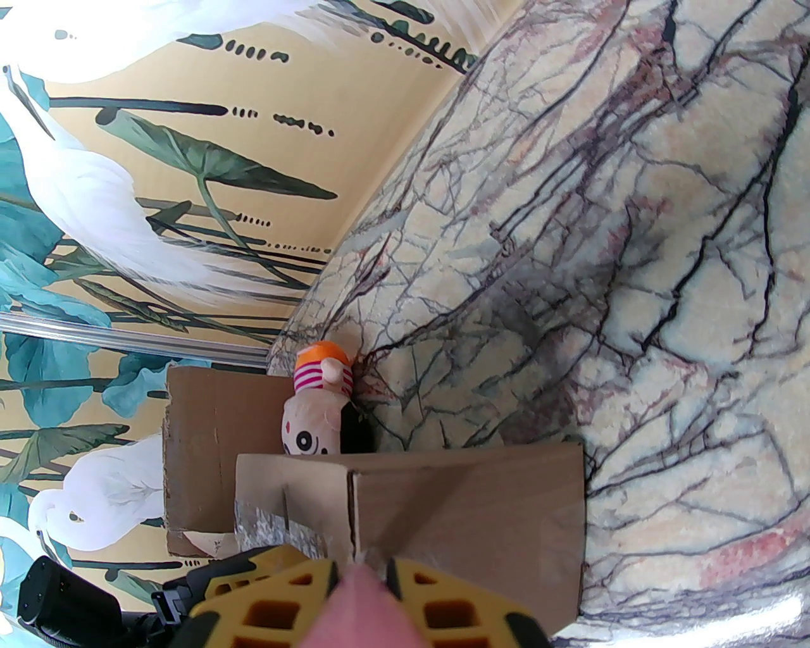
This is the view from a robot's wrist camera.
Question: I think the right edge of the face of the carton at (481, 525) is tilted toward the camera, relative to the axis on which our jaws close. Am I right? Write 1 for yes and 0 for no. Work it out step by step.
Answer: Normal (right, down, forward): [0.55, -0.21, -0.81]
Line between the fingertips: [1.00, -0.01, 0.09]
Result: 0

